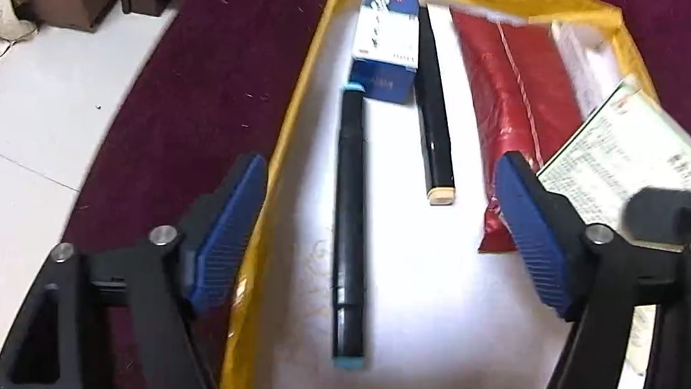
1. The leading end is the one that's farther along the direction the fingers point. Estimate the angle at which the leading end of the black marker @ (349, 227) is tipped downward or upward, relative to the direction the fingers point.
Upward by 32°.
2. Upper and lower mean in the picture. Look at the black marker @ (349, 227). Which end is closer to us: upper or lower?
The lower end.
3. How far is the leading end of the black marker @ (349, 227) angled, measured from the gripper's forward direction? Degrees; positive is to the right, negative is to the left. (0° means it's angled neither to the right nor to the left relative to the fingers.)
-1
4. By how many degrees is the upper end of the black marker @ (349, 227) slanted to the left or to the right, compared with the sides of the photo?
To the right by 1°.
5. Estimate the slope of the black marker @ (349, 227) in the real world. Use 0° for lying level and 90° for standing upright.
0°.
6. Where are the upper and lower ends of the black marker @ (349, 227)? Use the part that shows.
(353, 82) and (349, 369)
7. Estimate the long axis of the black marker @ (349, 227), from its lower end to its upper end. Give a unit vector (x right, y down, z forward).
[0.03, -0.93, 0.38]
